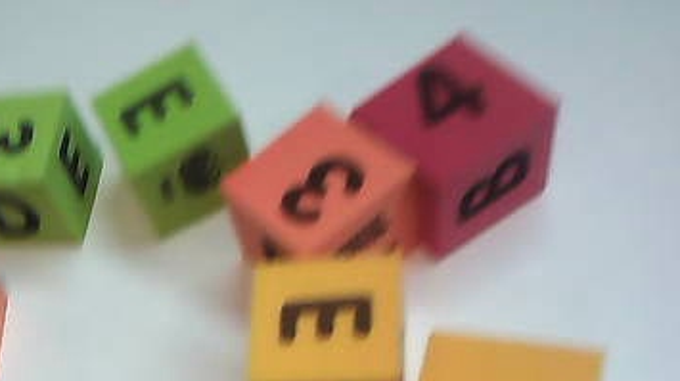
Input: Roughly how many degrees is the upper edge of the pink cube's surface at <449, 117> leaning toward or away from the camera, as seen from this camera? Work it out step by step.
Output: Normal (right, down, forward): x=-0.12, y=-0.61, z=-0.78
Result: 41° away
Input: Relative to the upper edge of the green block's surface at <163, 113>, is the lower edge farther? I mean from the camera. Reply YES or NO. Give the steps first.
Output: Normal (right, down, forward): x=-0.11, y=-0.61, z=-0.79
Result: NO
